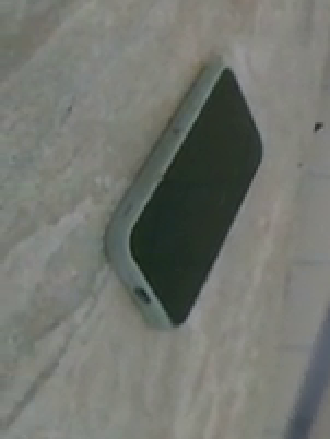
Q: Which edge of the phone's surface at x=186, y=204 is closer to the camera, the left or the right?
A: Left
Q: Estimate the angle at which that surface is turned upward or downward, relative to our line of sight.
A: 0°
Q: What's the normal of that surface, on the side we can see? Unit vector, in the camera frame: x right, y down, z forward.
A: x=0.87, y=0.00, z=-0.49
